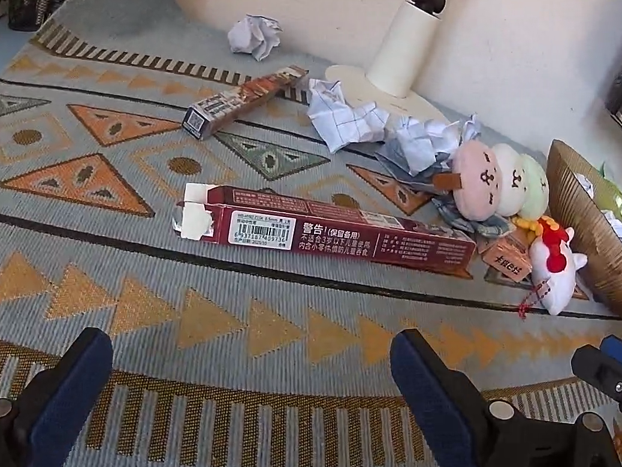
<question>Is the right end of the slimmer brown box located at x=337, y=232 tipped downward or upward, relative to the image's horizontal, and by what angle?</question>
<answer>9 deg down</answer>
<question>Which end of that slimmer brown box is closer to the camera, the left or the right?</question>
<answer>Left</answer>
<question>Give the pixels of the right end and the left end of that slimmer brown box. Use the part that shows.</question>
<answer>x=473, y=255 and x=200, y=211</answer>
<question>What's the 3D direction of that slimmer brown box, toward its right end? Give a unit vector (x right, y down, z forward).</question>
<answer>(0.92, 0.14, 0.36)</answer>
